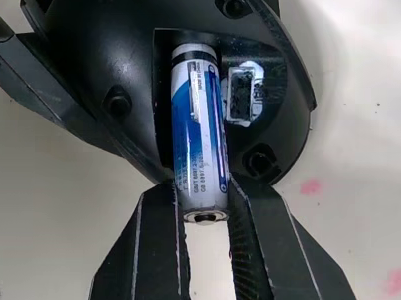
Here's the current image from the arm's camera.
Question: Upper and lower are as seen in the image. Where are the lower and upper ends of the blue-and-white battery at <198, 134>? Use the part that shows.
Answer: <201, 223> and <195, 43>

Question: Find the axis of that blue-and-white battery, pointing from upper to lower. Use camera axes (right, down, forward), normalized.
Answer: (0.03, 0.91, -0.41)

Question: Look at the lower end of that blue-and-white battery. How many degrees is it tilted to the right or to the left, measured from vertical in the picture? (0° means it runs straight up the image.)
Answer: To the right by 2 deg

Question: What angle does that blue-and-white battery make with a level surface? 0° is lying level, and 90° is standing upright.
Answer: 16 deg

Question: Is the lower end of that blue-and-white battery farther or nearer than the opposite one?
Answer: Nearer

